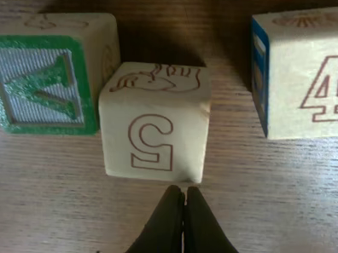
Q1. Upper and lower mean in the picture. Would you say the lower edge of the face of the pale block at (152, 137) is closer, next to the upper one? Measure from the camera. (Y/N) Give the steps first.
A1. Normal (right, down, forward): [-0.11, 0.47, -0.88]
Result: N

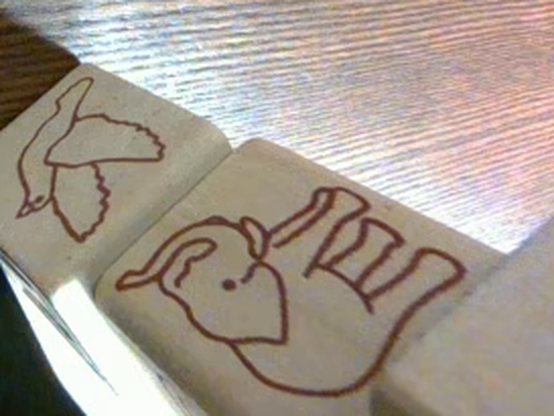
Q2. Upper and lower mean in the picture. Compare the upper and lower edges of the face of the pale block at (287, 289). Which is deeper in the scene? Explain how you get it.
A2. Normal (right, down, forward): [-0.17, -0.56, -0.81]
Result: the upper edge

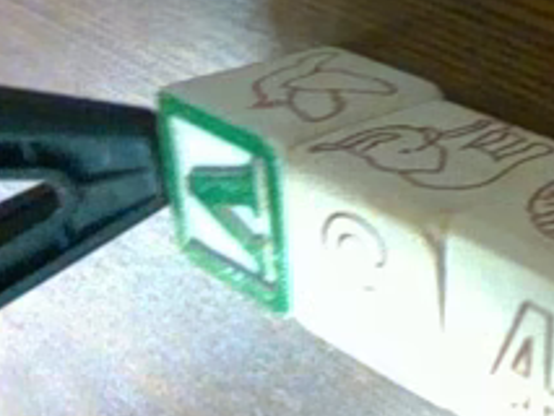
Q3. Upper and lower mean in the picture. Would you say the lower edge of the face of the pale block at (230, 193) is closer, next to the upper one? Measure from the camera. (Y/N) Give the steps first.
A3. Normal (right, down, forward): [-0.82, 0.31, -0.48]
Result: N

